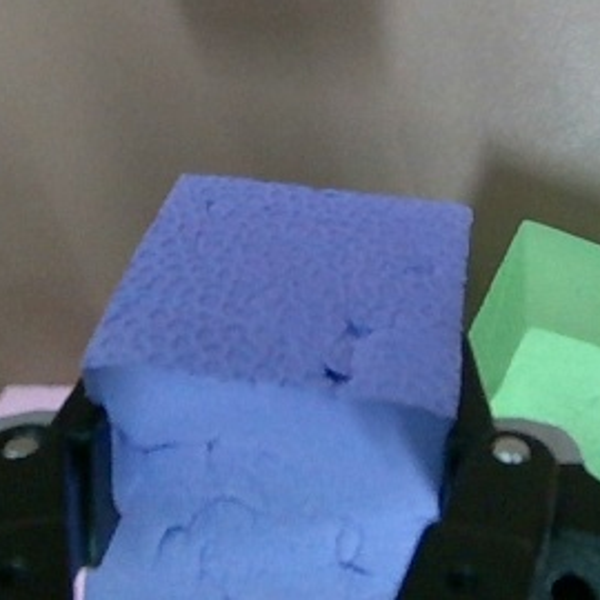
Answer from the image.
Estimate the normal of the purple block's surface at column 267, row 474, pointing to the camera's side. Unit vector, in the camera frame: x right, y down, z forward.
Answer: (-0.18, 0.50, -0.85)
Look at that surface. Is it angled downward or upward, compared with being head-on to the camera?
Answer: downward
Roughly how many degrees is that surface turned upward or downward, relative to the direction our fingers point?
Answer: 11 degrees downward
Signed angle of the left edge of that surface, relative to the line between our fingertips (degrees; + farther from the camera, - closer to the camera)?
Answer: 8
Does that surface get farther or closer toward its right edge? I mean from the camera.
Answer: closer
